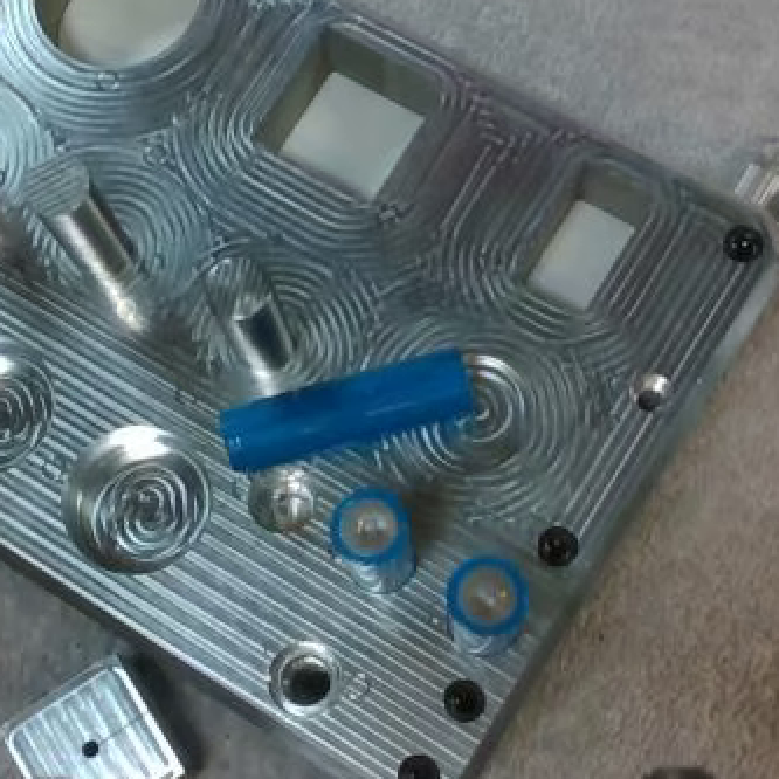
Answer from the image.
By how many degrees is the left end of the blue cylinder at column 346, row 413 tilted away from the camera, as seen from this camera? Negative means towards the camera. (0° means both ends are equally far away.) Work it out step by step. Ends: left column 224, row 447; right column 469, row 378
Axis, right to left (right, down, forward): (-0.96, 0.27, 0.00)
Result: 2
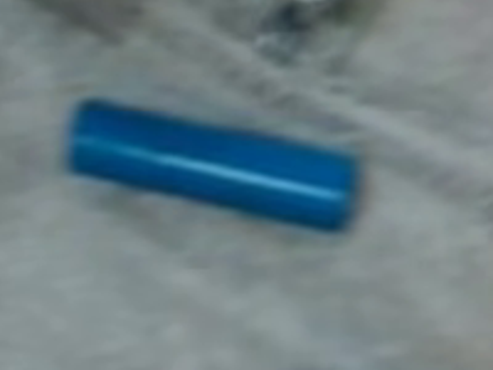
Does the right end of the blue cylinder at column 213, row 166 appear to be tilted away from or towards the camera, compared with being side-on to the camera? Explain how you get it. Ends: right column 356, row 197; left column 70, row 134
Axis, left to right (right, down, forward): (0.97, 0.21, -0.15)
Result: Towards
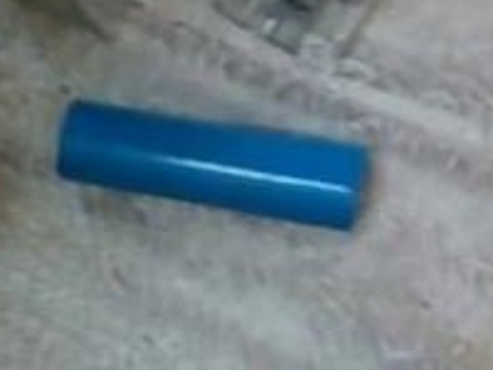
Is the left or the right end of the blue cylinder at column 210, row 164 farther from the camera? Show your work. Ends: left column 60, row 140; right column 365, row 189
Axis, right to left (right, down, forward): (-0.97, -0.17, 0.15)
Result: Left
